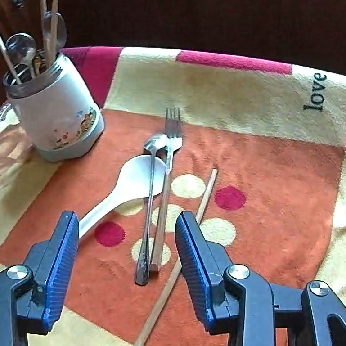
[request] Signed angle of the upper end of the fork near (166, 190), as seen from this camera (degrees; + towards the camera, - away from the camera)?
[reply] -33
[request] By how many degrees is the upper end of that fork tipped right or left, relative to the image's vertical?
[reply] right by 8°
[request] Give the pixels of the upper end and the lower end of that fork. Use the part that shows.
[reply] (176, 108) and (153, 272)
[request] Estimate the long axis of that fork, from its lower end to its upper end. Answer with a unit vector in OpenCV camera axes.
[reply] x=0.10, y=-0.83, z=0.56
